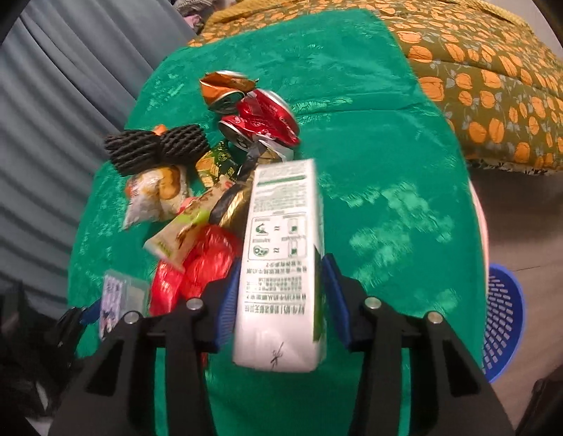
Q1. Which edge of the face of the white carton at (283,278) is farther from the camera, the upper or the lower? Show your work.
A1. Normal (right, down, forward): x=-0.25, y=-0.51, z=-0.82
Result: Upper.

